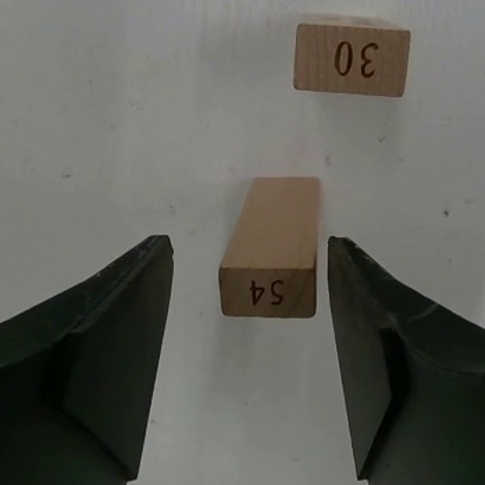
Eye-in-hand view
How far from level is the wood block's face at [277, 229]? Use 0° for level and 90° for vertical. 89 degrees
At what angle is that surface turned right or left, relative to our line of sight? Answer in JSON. {"direction": "left", "degrees": 2}
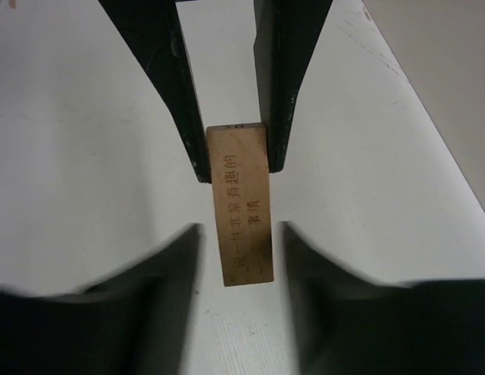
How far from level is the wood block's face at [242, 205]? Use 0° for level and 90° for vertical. 46 degrees
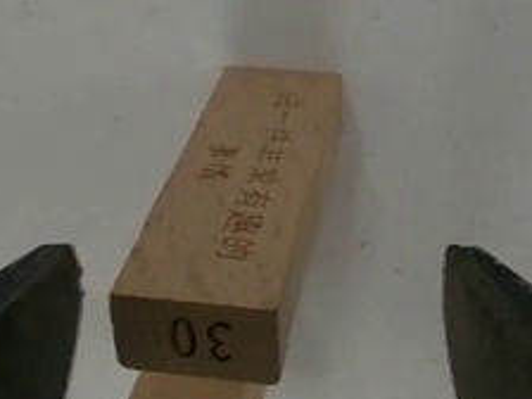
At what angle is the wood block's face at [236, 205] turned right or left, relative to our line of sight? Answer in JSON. {"direction": "left", "degrees": 2}
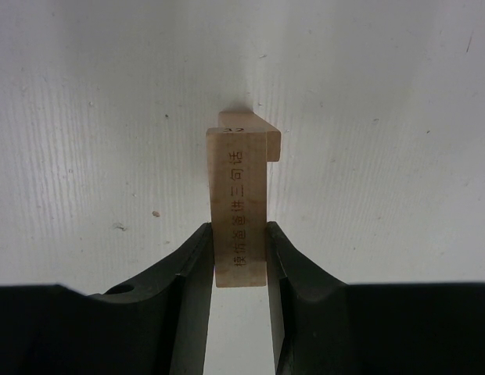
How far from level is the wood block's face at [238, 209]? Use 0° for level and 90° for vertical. 8 degrees
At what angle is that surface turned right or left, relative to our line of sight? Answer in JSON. {"direction": "right", "degrees": 2}
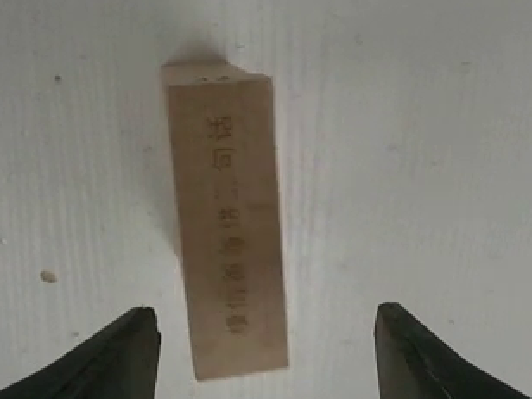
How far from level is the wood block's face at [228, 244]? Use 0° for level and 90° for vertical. 3 degrees
